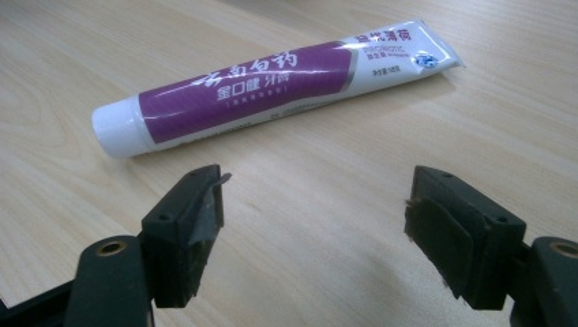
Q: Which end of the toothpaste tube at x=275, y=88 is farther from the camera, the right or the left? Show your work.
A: Ends: left x=98, y=140; right x=458, y=35
Axis, right to left (right, down, forward): x=-0.93, y=0.32, z=-0.18
Result: right
